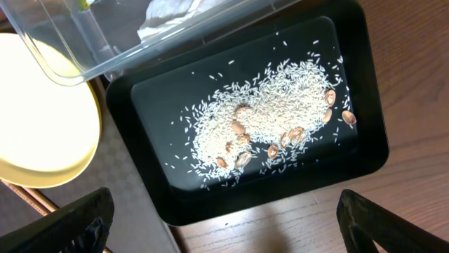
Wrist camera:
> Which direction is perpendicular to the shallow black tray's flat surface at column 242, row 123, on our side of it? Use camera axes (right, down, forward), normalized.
(-0.04, 0.25, -0.97)
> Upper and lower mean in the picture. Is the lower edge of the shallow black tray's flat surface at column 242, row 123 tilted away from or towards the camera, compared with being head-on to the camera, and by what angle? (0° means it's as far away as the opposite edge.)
away from the camera by 14°
